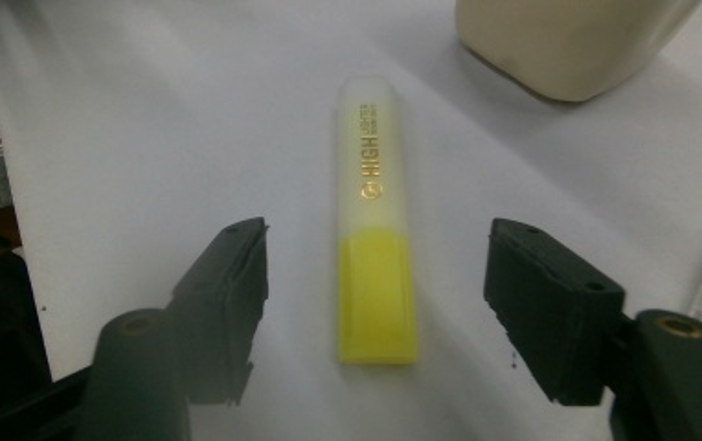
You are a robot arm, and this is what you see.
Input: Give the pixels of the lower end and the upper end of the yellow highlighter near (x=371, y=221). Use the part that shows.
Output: (x=376, y=364) and (x=366, y=78)
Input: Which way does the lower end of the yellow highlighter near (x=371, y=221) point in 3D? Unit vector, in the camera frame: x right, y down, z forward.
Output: x=0.00, y=0.86, z=-0.52
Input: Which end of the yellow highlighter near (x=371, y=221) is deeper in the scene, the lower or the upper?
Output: upper
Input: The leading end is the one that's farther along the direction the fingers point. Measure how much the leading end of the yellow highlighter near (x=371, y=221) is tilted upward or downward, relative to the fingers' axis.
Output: 41 deg up
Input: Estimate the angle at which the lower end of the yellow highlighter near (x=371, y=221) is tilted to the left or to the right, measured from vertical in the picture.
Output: 2 deg right
